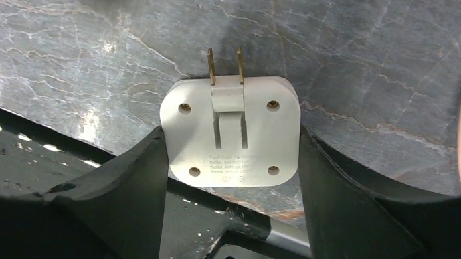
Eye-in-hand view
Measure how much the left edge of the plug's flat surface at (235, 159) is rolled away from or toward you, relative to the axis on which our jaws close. Away by 2 degrees.
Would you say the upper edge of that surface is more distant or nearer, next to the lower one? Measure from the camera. Nearer.
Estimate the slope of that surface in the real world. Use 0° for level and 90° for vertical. 1 degree.
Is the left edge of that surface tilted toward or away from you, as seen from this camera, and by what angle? Away by 3 degrees.
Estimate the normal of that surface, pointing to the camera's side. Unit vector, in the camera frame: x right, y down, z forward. [-0.06, 0.52, -0.85]
